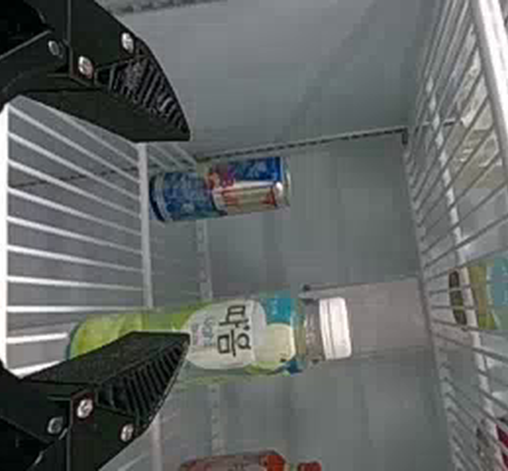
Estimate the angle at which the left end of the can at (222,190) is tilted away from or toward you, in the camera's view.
away by 16°
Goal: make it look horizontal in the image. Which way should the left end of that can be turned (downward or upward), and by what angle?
turn it up by 9°
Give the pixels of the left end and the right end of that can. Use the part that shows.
(150,202) and (289,180)
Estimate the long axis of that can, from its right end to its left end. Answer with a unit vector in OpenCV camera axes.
x=-0.97, y=0.15, z=0.21
